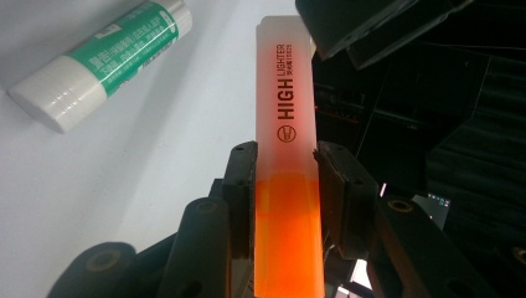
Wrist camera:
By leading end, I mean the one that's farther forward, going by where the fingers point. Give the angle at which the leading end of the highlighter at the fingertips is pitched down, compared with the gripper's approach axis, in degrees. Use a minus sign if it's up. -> -57
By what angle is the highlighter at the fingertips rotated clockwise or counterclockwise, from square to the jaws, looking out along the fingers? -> 2° counterclockwise
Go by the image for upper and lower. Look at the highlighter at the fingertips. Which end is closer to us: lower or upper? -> Lower
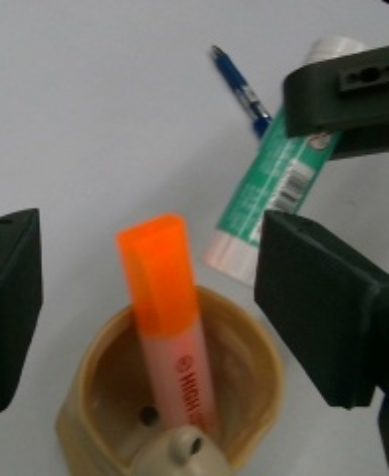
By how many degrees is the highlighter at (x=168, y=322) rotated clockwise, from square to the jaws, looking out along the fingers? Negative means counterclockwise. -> -13
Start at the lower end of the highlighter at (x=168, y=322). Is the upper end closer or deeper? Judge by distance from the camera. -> Closer
